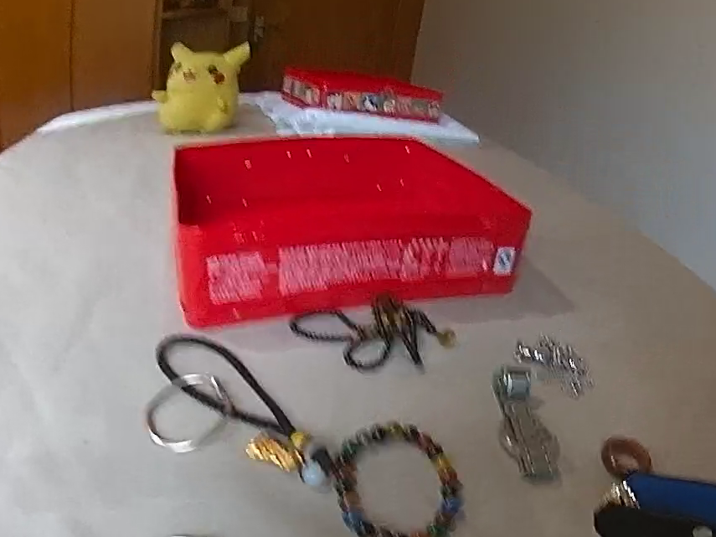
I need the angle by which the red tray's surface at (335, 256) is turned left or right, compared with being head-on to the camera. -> 19 degrees right.
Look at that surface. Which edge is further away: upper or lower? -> Lower.
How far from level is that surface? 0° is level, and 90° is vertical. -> 88 degrees.
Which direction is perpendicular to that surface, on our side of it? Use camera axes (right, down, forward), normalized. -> [0.33, 0.43, -0.84]
